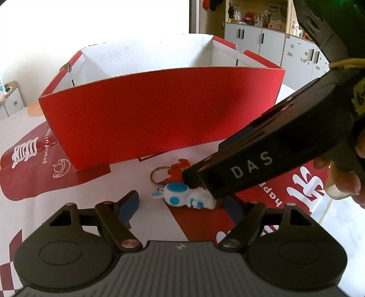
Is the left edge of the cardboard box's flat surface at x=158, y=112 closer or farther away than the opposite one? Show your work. Normal (right, down, forward): [0.31, 0.73, -0.61]
Result: Closer.
